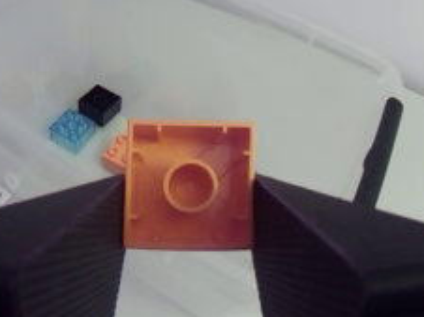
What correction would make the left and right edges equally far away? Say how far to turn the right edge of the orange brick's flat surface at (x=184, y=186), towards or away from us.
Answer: 0°
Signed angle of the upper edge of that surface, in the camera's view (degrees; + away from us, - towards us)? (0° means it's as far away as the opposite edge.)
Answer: 3
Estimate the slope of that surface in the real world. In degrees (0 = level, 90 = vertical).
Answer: 28°
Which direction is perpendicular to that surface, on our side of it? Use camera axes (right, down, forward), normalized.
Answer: [0.06, -0.11, -0.99]
